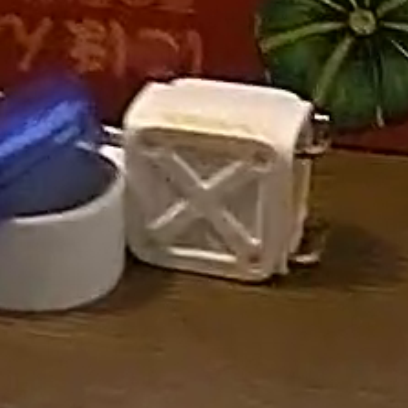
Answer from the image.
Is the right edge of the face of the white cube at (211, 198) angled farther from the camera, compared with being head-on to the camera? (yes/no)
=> no
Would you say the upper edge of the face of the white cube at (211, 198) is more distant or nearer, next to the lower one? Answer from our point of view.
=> nearer
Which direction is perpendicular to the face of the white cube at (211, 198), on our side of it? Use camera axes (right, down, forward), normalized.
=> [-0.23, 0.40, -0.89]
